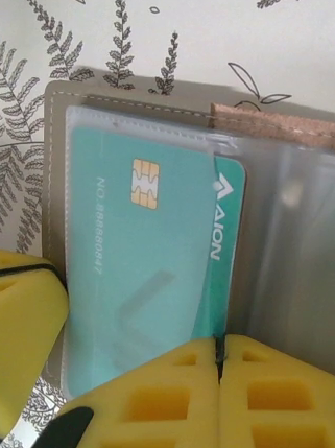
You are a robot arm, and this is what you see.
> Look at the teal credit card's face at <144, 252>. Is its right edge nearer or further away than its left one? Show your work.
Normal (right, down, forward): [-0.63, 0.22, -0.75]
Result: nearer
